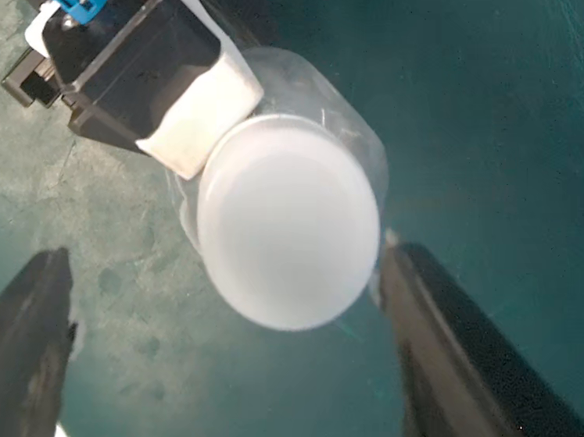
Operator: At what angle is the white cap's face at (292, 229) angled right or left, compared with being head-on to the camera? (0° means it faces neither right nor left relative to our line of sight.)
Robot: Right by 4°.
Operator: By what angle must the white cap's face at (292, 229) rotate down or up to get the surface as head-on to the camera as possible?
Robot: Turn it up by 18°.
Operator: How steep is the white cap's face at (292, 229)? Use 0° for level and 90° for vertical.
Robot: 1°.
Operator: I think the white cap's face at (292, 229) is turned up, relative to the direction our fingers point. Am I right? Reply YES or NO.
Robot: YES
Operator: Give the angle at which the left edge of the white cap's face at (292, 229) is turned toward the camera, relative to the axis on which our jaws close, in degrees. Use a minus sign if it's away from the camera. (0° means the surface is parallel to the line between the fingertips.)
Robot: -4
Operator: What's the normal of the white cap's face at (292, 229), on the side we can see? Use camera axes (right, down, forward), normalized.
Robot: (0.07, 0.29, -0.96)
